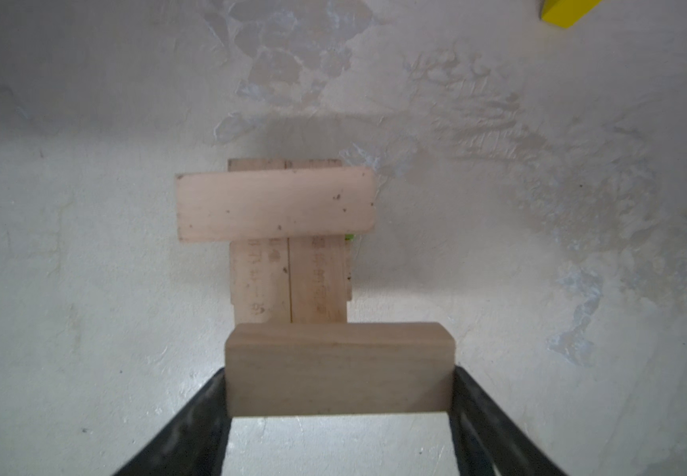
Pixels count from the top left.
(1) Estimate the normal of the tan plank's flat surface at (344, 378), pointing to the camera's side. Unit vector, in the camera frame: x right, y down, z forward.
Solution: [0.05, 0.08, -1.00]
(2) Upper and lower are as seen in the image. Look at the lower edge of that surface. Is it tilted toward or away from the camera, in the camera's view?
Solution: Away from the camera.
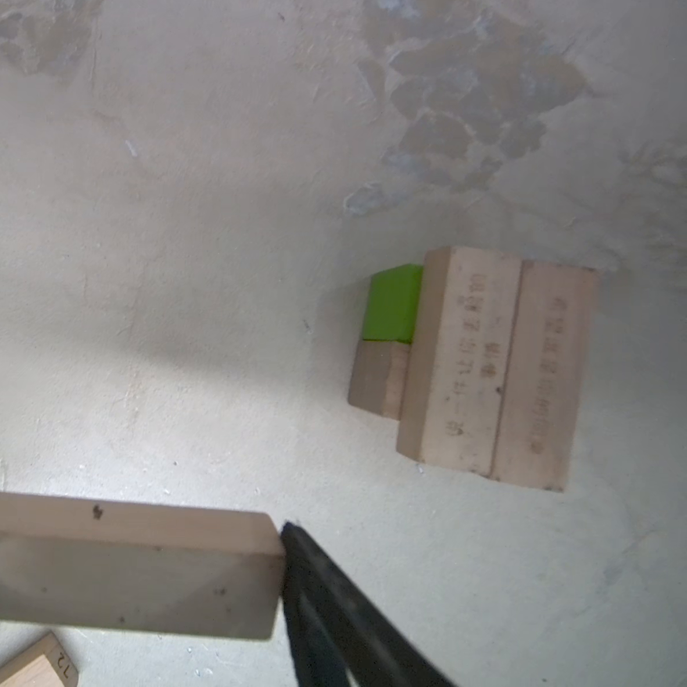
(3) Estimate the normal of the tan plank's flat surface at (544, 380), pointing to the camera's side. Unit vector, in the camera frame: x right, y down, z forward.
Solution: [0.40, 0.01, -0.91]
